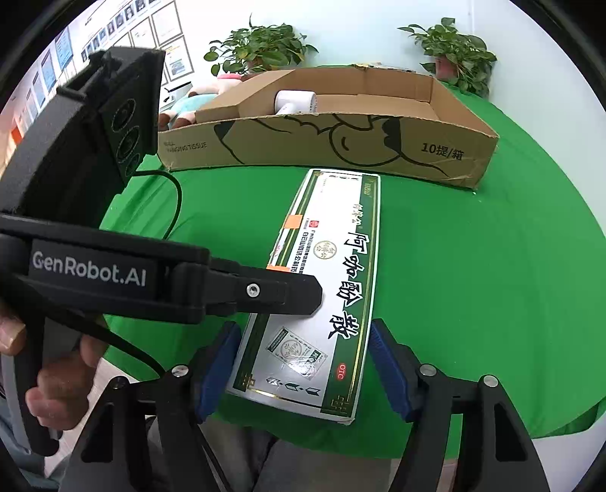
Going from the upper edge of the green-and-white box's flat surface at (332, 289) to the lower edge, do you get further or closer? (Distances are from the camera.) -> Closer
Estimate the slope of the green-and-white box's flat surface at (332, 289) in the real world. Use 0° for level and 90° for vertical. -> 2 degrees
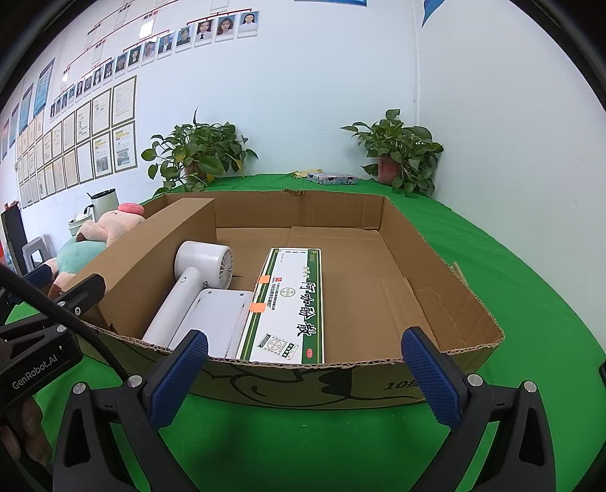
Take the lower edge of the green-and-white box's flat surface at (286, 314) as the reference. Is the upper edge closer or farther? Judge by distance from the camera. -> Farther
